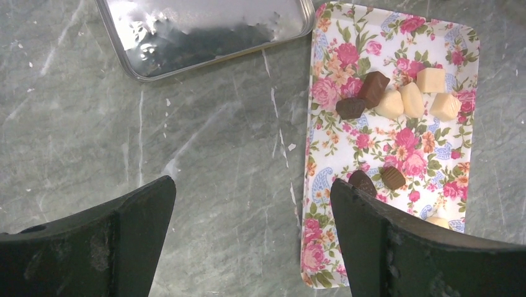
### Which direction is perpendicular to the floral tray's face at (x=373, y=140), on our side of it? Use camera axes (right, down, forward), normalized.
(0.24, 0.06, -0.97)

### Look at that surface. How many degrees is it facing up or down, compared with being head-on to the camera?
3° down

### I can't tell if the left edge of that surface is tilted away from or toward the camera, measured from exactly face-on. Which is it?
Toward

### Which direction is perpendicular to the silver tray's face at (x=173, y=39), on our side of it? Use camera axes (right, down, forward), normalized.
(0.24, -0.02, -0.97)

